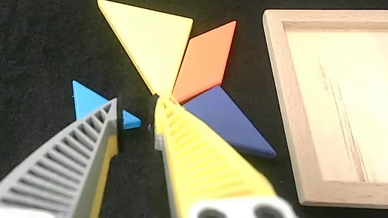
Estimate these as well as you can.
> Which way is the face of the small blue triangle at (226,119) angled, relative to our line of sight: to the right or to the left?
right
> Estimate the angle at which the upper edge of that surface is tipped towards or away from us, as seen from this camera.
away by 24 deg
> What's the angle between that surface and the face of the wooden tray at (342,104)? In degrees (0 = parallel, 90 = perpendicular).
3 deg
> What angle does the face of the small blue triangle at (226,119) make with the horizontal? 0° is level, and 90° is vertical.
3 deg
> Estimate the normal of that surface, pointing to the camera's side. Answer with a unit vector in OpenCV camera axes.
(0.15, -0.42, -0.89)
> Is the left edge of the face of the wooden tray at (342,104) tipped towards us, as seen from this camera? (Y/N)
Y
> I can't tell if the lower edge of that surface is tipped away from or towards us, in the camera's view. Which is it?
towards
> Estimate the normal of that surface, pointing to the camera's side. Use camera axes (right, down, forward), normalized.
(0.11, -0.40, -0.91)
